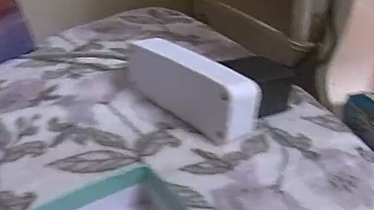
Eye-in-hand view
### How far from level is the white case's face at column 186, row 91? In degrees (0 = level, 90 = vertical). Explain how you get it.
Normal (right, down, forward): x=-0.74, y=0.25, z=-0.63
Up: x=0.02, y=-0.83, z=-0.56
Result: 83°.

